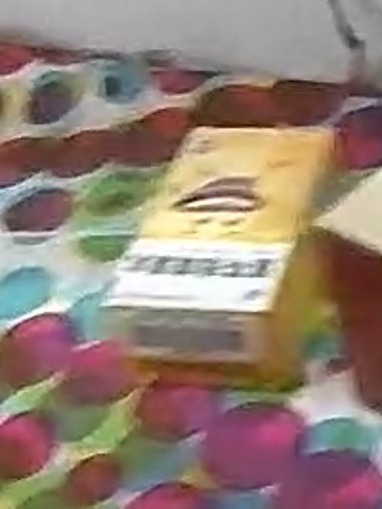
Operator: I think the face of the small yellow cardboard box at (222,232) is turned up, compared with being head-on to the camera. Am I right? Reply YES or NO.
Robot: YES
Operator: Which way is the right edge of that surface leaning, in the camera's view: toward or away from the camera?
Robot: toward
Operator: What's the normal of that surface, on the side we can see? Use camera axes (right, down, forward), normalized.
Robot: (-0.22, -0.76, -0.61)
